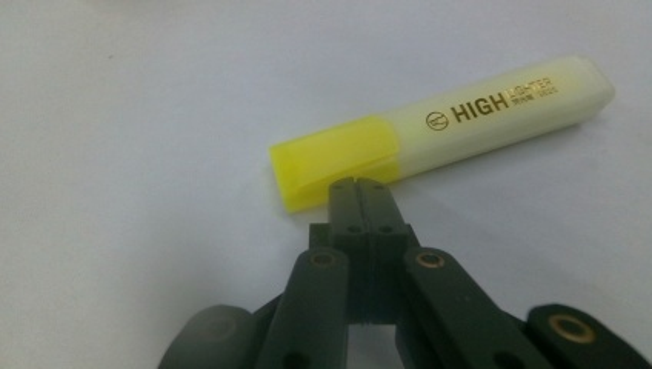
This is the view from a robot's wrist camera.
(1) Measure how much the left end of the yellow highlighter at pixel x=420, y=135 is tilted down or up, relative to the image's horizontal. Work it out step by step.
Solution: Ends: left x=276, y=177; right x=612, y=80
Result: 16° down
